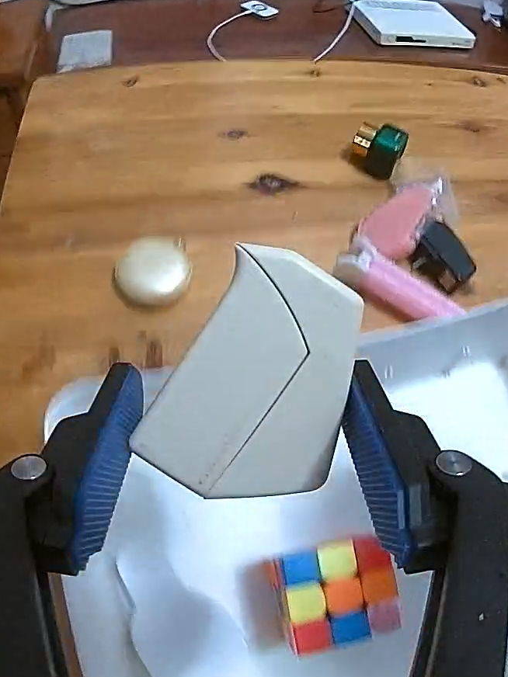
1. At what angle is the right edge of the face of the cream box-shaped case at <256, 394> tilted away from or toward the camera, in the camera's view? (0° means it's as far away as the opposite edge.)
Away from the camera by 4°.
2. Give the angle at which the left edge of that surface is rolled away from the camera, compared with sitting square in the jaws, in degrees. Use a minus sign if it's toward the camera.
-1
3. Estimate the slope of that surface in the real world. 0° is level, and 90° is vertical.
27°.
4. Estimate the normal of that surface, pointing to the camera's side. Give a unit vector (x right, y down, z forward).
[0.06, 0.03, -1.00]
